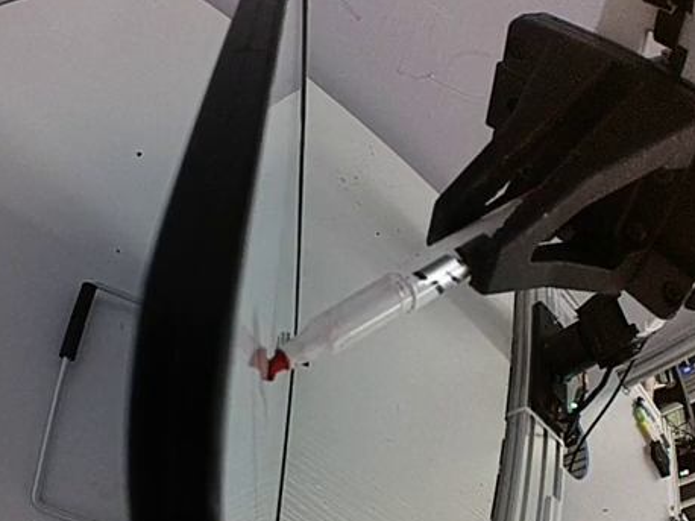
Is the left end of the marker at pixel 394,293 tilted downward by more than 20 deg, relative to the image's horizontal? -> Yes.
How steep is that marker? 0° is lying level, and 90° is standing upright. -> 26 deg.
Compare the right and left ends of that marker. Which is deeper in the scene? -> The right end.
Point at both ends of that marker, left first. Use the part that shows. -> 264,379 and 522,204
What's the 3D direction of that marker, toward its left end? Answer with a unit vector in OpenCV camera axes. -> (-0.76, 0.46, -0.45)
